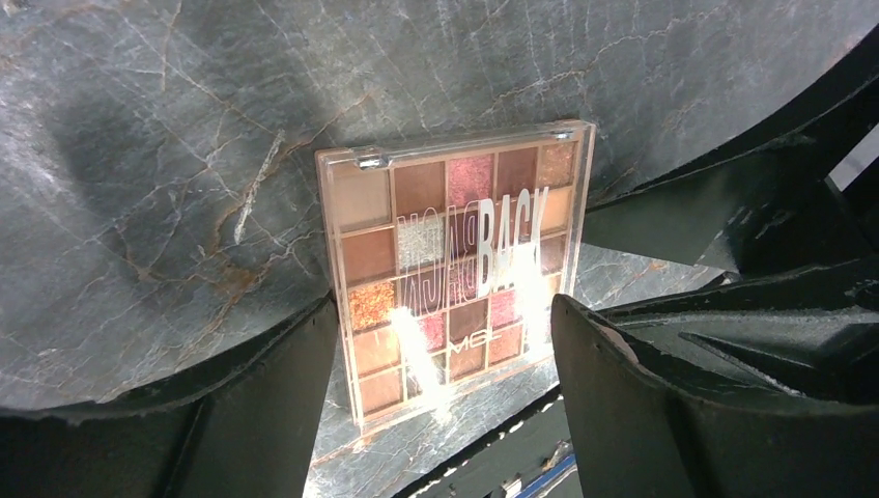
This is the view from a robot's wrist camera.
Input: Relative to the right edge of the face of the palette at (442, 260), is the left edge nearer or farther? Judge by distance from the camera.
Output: Nearer
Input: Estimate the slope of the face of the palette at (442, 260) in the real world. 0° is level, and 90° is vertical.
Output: 1°
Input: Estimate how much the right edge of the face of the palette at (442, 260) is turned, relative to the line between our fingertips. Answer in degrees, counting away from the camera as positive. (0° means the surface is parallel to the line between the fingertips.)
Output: 29
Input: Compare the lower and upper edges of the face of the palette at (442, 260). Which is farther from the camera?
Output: Lower
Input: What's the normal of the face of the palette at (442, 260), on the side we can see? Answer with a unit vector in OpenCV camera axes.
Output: (0.48, 0.37, -0.80)
